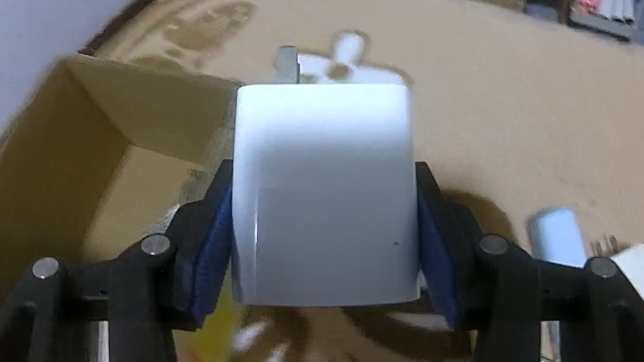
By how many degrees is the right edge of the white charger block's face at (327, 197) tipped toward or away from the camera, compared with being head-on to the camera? 0°
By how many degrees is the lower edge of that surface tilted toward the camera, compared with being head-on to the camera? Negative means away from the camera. 1
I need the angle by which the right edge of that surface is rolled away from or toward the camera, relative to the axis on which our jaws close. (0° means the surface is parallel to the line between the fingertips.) 1° toward the camera
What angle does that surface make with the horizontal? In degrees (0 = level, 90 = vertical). 26°
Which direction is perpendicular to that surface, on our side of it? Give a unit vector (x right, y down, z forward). (-0.01, -0.06, -1.00)
